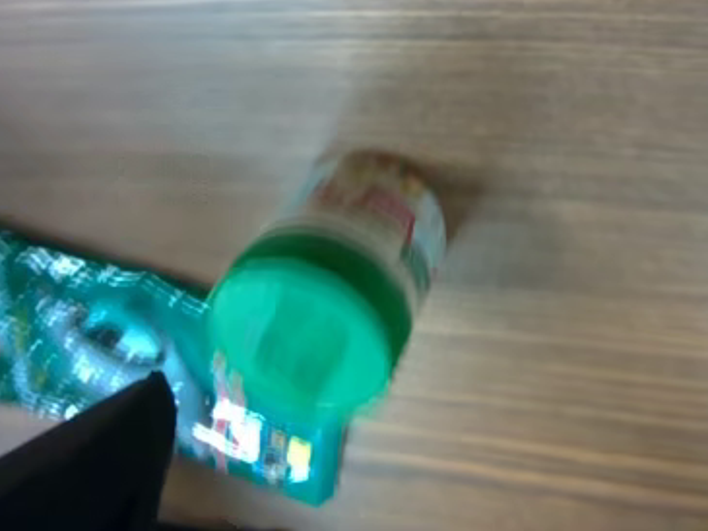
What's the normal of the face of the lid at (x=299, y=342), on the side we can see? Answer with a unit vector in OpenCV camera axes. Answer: x=-0.34, y=0.50, z=-0.80
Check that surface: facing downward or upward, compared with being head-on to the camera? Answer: Downward
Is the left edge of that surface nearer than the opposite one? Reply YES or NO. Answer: NO
